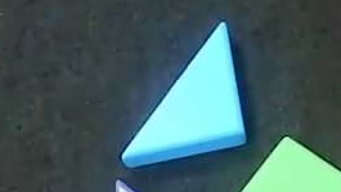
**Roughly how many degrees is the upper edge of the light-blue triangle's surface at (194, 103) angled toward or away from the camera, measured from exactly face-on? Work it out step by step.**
Normal (right, down, forward): [-0.23, -0.49, -0.84]
Result: Away by 29°.

